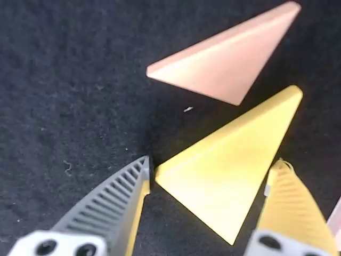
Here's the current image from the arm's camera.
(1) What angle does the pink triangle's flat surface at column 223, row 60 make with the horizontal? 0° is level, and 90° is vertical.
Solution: 3°
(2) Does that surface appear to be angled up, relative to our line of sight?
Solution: No
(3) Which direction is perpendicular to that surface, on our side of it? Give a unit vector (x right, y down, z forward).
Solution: x=0.05, y=0.61, z=-0.79
